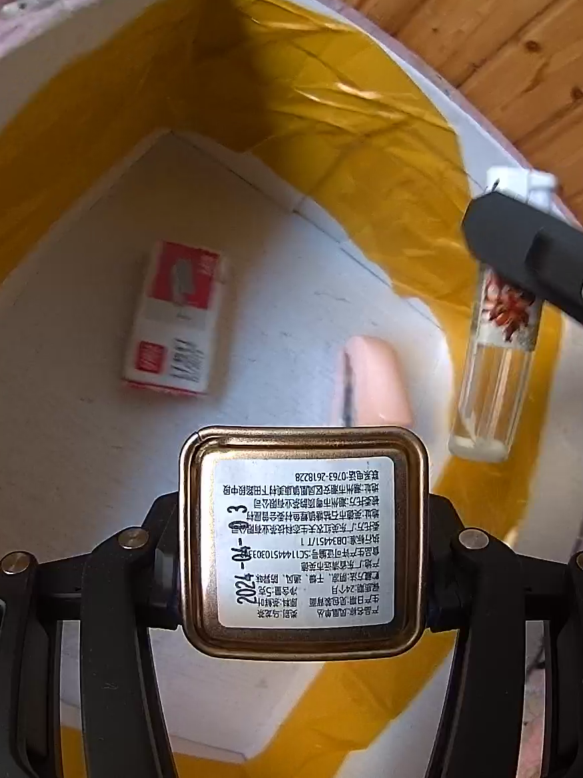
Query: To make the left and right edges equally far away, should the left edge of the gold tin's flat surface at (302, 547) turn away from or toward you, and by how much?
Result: Turn it 3 deg away from me
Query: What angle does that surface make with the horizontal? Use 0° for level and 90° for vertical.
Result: 21 deg
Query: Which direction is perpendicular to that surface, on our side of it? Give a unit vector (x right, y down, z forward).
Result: (0.03, -0.17, -0.98)
